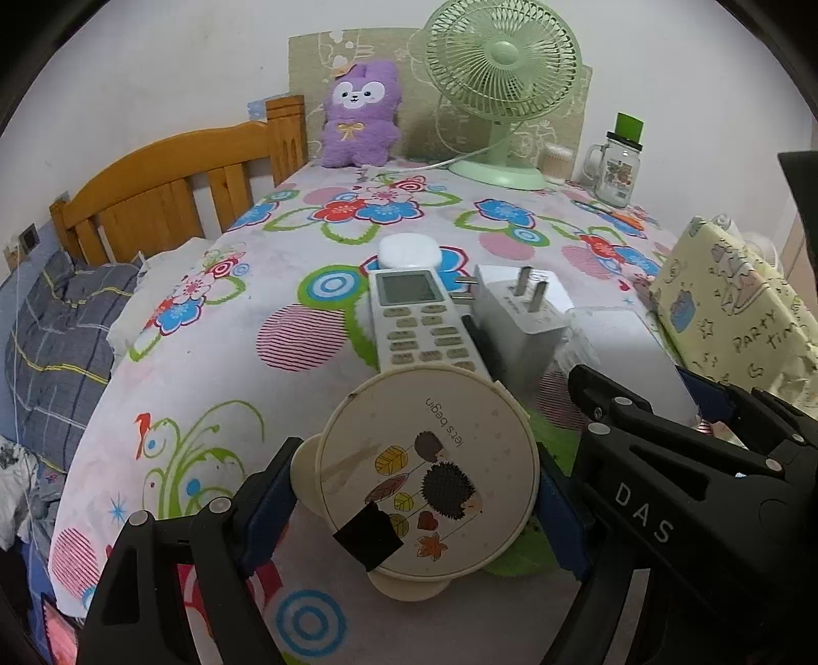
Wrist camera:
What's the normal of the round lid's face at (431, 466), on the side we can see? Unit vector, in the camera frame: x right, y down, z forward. [-0.01, -0.35, -0.94]
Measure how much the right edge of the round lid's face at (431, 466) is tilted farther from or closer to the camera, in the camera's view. farther by 4 degrees
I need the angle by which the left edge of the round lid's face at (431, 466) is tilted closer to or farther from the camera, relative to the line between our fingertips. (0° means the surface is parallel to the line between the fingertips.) farther by 1 degree
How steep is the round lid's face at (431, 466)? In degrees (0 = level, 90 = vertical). 27 degrees
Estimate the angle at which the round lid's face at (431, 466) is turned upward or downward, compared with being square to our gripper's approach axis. up by 31 degrees
